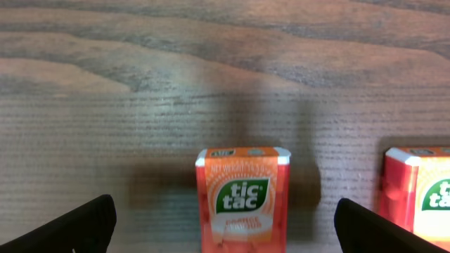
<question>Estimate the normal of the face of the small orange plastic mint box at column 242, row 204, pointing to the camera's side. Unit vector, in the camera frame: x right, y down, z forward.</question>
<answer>(0.01, 0.18, -0.98)</answer>
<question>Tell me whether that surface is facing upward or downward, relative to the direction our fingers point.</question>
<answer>Up.</answer>
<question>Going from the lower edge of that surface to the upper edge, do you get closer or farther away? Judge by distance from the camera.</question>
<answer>Closer.</answer>
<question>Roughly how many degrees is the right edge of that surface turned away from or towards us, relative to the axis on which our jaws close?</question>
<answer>Away by 3°.</answer>
